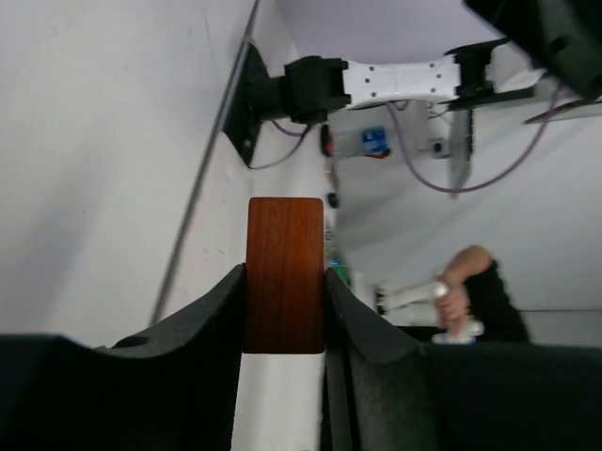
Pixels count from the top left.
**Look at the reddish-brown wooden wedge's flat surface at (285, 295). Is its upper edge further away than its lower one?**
yes

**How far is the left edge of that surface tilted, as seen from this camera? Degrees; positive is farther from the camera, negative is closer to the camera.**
-4

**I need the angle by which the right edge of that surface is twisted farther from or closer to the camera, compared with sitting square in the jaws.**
6 degrees farther from the camera

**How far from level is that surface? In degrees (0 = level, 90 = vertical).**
66 degrees

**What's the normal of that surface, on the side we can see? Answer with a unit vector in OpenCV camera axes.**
(0.11, -0.36, -0.93)

